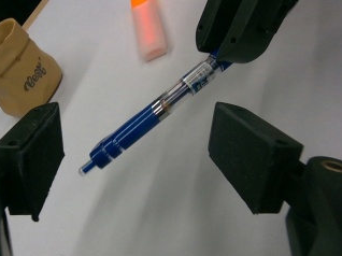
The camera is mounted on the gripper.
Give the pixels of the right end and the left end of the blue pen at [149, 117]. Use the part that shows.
[224, 56] and [80, 172]
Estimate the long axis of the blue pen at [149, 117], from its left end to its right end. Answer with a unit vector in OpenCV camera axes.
[0.77, -0.63, 0.09]
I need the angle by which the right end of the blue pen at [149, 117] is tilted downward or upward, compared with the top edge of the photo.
39° upward.
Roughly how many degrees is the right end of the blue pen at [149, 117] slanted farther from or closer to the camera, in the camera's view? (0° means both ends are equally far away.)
3° farther from the camera.
